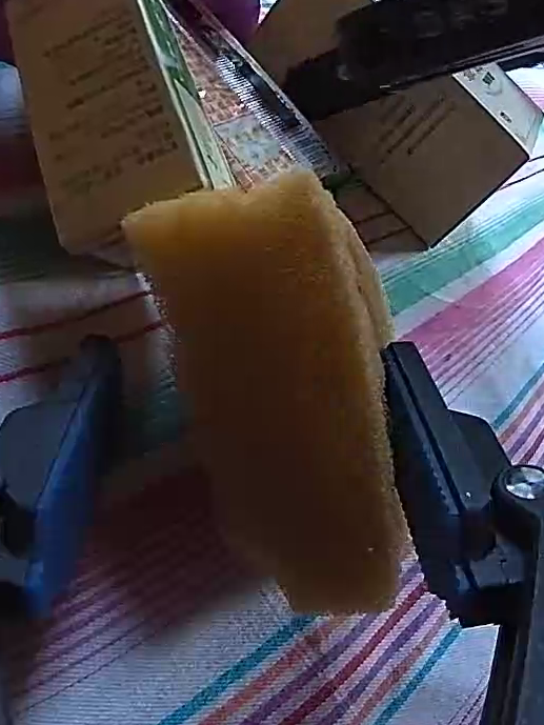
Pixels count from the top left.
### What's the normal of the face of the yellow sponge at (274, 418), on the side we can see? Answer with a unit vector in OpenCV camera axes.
x=-0.19, y=0.28, z=-0.94

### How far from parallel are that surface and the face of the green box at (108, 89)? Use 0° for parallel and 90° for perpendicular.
14°.

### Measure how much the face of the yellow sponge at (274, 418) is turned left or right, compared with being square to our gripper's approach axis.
Left by 15°.

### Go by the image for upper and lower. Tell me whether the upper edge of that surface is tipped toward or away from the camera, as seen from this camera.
Toward.

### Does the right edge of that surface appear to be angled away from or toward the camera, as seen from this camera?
Toward.

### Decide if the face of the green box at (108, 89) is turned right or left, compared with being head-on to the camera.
Left.

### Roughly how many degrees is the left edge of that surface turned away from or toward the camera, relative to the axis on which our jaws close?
Away by 13°.

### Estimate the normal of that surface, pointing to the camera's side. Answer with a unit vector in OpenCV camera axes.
x=-0.16, y=0.04, z=-0.99

